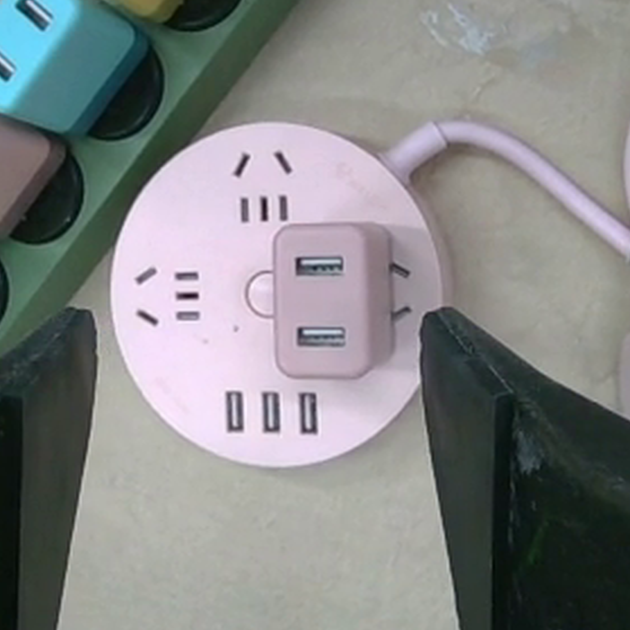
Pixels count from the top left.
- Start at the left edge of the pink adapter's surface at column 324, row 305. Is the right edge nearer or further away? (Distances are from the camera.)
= nearer
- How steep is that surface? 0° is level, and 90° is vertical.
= 1 deg
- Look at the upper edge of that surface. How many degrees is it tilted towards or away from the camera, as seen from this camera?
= 3 deg towards
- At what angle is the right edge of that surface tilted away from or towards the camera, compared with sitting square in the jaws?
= 15 deg towards
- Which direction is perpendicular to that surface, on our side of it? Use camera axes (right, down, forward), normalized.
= x=-0.21, y=0.07, z=-0.97
